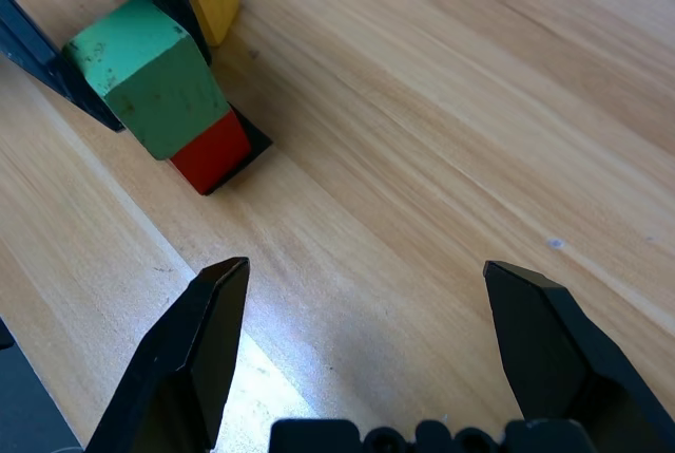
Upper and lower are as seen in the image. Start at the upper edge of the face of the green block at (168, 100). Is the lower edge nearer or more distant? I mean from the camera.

More distant

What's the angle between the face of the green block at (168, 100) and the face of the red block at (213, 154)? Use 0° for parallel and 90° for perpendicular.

4°

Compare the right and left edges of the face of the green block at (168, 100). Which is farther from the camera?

Right

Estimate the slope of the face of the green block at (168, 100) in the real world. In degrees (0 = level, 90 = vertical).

87°

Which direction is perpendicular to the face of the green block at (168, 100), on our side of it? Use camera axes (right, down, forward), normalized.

[0.66, 0.63, -0.40]

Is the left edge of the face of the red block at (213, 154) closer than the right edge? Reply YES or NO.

YES

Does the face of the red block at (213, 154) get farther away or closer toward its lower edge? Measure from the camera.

Farther away

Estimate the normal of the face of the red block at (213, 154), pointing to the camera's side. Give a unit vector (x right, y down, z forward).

[0.71, 0.60, -0.36]

